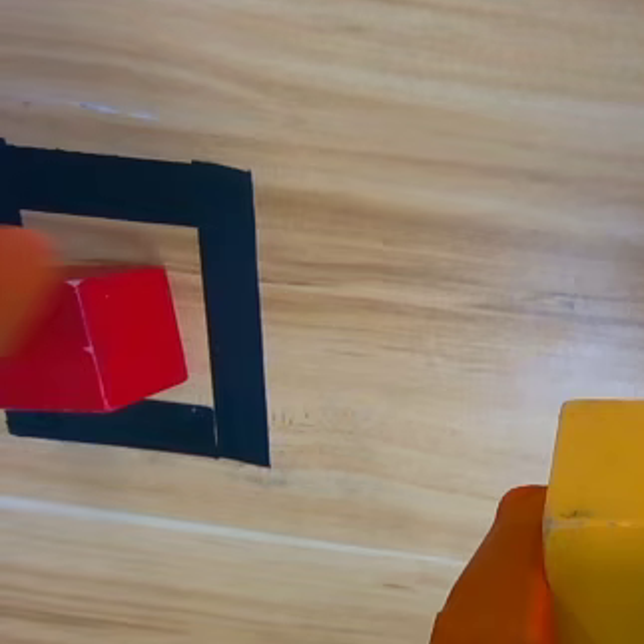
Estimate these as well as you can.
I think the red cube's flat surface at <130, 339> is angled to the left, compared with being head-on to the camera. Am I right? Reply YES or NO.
NO
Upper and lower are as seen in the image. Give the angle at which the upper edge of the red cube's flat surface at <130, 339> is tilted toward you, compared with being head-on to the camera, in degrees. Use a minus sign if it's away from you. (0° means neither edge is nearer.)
-7
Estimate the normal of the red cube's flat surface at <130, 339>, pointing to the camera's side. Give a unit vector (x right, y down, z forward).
[0.92, -0.07, -0.38]
